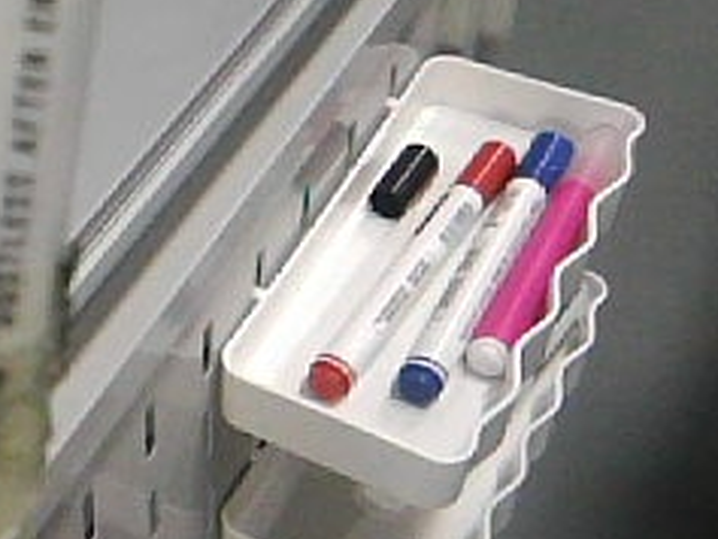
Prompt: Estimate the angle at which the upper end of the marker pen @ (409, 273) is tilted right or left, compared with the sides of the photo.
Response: Right by 37 deg

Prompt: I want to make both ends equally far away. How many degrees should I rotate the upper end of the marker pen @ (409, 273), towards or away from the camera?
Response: Turn it towards the camera by 43 deg

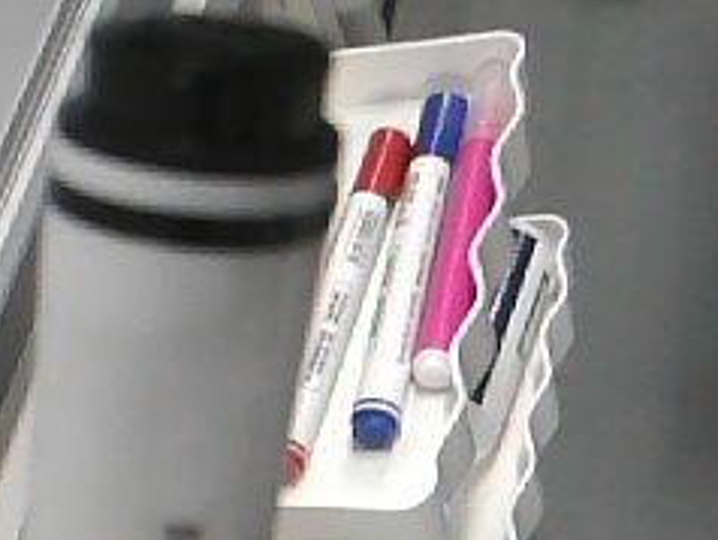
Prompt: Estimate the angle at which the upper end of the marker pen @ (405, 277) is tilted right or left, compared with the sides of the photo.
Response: Right by 12 deg

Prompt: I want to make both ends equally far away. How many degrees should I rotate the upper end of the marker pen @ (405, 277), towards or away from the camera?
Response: Turn it towards the camera by 41 deg

